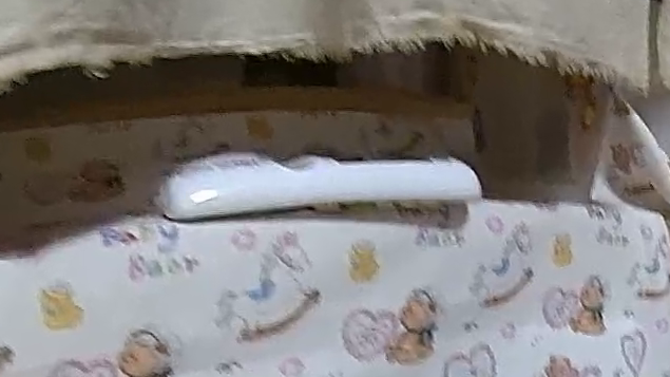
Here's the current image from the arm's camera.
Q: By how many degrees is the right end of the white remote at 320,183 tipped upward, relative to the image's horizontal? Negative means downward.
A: 2
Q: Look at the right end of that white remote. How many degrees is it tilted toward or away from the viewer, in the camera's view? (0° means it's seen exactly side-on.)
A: Away by 14°
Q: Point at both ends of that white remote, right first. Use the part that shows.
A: 481,184 and 159,197
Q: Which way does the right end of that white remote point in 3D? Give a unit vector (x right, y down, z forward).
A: (0.97, -0.03, 0.26)
